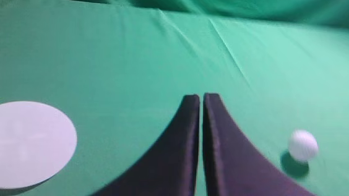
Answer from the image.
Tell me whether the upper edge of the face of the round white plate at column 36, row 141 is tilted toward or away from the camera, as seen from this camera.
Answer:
away from the camera
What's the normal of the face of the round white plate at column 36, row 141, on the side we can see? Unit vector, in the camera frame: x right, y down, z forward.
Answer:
x=0.29, y=-0.71, z=-0.64
